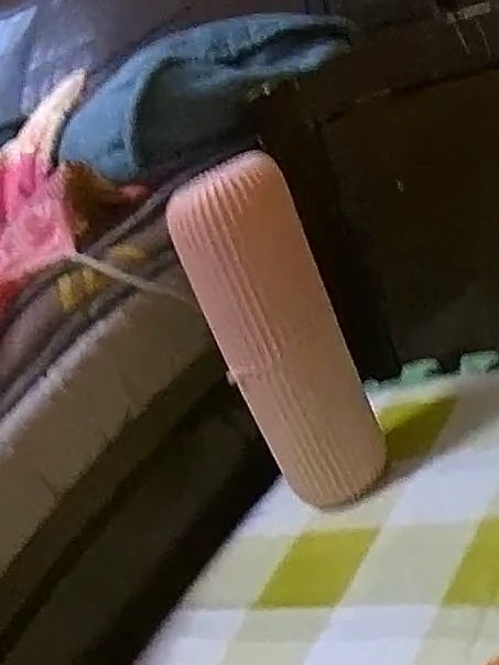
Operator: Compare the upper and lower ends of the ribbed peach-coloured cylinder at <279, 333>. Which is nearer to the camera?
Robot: the upper end
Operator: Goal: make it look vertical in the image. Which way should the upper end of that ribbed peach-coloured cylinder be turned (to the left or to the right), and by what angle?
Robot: turn it to the right by 23°
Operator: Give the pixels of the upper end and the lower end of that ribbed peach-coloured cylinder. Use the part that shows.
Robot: <215, 167> and <354, 499>
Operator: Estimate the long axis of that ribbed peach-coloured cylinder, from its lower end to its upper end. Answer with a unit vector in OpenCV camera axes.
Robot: [-0.43, -0.86, -0.27]
